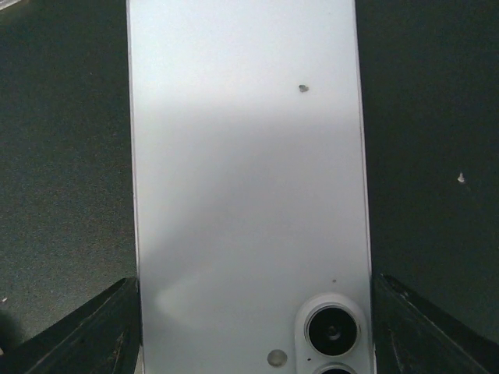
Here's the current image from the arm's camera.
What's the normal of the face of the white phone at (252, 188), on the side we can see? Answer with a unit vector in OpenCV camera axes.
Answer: (-0.05, -0.03, -1.00)
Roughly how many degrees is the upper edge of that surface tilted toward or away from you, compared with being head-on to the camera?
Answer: 2° away.
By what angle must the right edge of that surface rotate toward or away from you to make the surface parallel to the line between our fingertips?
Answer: Turn it 2° away from me.
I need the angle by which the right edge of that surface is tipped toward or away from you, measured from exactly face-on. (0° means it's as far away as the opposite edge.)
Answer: 2° toward.
